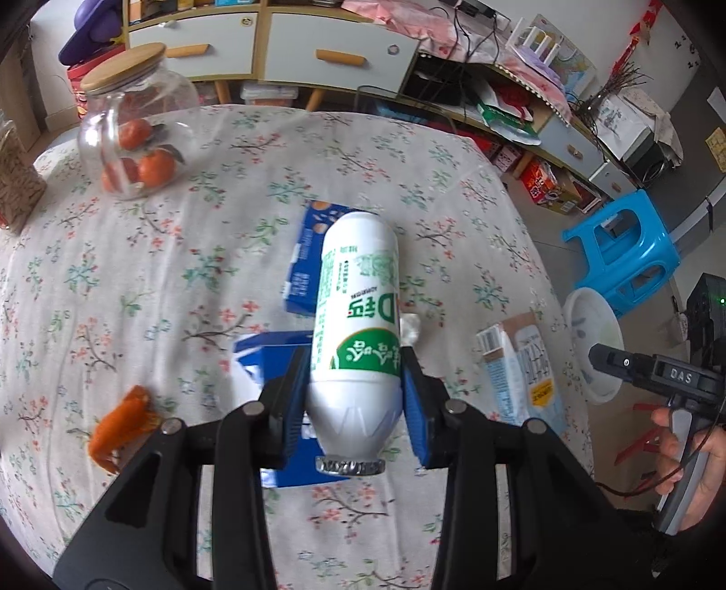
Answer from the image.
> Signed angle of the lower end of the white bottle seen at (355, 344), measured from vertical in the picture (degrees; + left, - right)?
2
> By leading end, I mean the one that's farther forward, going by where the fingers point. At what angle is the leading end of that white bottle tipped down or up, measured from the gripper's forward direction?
up by 49°
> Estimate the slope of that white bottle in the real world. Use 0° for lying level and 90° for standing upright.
1°
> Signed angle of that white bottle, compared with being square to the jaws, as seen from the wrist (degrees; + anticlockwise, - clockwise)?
-2
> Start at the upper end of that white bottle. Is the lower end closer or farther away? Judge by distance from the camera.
closer
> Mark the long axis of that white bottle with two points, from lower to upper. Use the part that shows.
(350, 475) and (358, 212)
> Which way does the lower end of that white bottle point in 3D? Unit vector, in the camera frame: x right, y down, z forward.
[-0.02, 0.92, -0.39]
